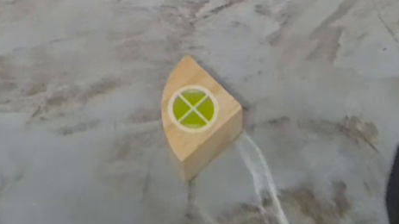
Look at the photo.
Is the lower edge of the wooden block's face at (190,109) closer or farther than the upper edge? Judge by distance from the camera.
Closer
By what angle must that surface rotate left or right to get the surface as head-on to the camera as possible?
Turn it 6° right
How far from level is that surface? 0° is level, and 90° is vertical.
2°
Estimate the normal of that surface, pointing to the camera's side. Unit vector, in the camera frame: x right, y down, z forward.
(-0.07, -0.54, -0.84)
